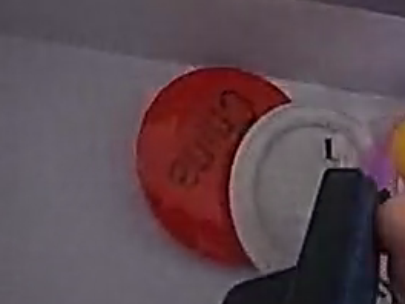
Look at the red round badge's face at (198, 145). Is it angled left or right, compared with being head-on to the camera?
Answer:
right
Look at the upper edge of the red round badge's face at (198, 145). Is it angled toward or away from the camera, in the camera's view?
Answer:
away from the camera
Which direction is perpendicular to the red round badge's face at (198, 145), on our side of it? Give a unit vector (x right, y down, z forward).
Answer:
x=0.26, y=-0.25, z=-0.93
